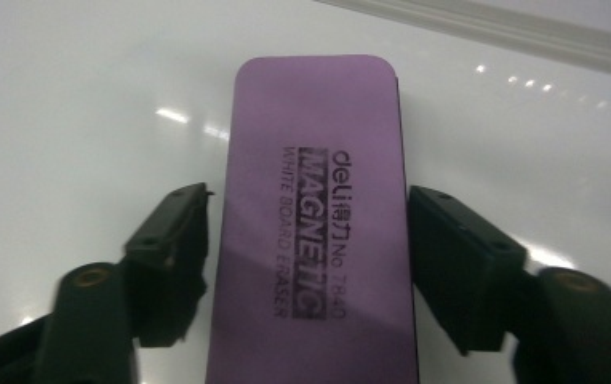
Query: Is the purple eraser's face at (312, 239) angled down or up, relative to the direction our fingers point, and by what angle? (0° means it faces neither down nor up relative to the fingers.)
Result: 32 degrees up
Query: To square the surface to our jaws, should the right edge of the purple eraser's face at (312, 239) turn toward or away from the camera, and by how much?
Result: Turn it 6 degrees away from the camera
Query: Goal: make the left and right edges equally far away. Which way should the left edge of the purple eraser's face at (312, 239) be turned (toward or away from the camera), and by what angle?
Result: Turn it 2 degrees away from the camera
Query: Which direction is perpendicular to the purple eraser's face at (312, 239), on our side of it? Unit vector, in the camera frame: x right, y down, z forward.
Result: (0.01, -0.24, -0.97)
